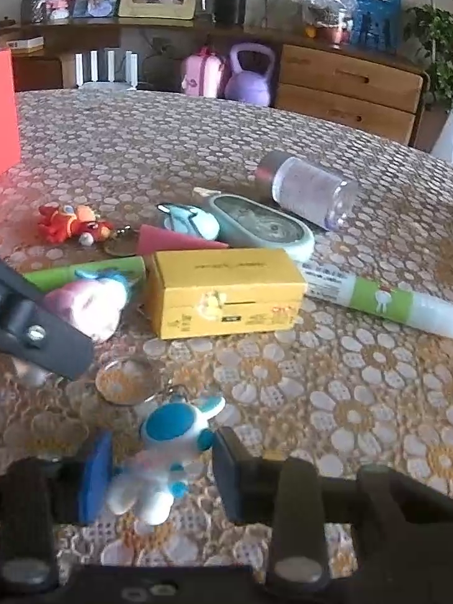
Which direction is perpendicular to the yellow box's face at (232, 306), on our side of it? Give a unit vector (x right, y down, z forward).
[0.29, 0.61, -0.74]
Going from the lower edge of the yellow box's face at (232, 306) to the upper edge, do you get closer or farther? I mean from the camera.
Closer.
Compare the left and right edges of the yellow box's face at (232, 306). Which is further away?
Right.
